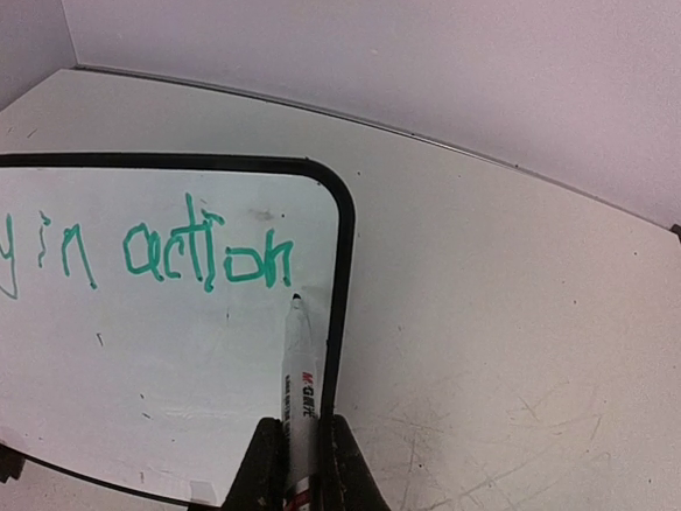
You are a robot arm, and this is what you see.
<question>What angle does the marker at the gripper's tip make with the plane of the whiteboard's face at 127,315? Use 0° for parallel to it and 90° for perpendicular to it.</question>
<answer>83 deg.</answer>
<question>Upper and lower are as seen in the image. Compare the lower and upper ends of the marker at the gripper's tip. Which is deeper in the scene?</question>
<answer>Upper.</answer>
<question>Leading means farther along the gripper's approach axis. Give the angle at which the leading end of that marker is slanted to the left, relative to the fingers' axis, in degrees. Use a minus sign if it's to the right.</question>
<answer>1</answer>
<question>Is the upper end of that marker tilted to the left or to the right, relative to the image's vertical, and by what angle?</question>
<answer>2 deg left.</answer>
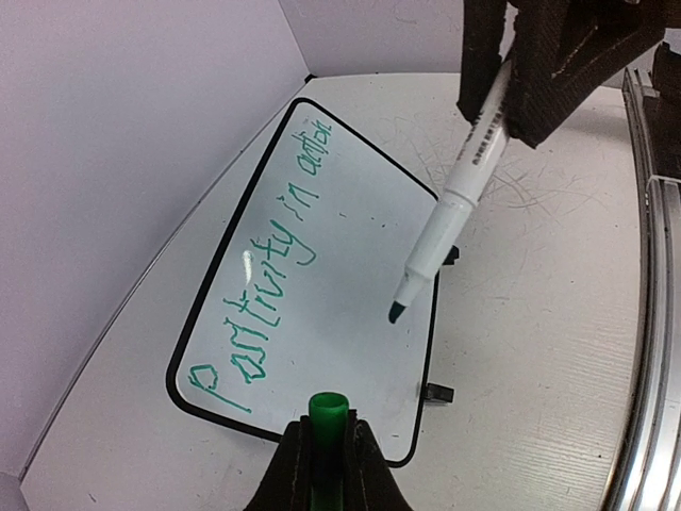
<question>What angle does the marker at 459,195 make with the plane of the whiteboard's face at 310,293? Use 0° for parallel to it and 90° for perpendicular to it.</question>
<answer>41 deg.</answer>
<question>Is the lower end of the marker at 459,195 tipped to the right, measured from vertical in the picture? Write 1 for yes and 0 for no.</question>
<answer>0</answer>
